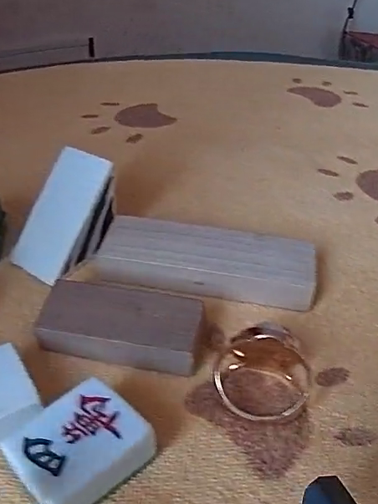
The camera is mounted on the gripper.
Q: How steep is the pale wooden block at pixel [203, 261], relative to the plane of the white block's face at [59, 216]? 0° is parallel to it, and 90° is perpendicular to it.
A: 15 degrees
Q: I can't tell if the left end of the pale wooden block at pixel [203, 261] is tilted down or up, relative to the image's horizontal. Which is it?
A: up
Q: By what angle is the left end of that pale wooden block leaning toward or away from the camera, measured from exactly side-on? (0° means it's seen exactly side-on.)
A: 6 degrees away
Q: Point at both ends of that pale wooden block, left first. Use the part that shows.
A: [89, 246] and [318, 279]
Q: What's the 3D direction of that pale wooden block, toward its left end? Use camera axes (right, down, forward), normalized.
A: x=-0.98, y=-0.14, z=0.13
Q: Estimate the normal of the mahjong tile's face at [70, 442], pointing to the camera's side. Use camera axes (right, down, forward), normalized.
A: x=0.03, y=-0.77, z=-0.64
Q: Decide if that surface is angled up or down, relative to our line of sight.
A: up
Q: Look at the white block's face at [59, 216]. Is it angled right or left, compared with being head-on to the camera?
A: left
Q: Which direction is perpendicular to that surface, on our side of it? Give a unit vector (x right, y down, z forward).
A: x=-0.35, y=-0.21, z=-0.91
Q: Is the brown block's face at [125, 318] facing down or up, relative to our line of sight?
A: up
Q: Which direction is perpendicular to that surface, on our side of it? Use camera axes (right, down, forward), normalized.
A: x=0.01, y=-0.75, z=-0.67
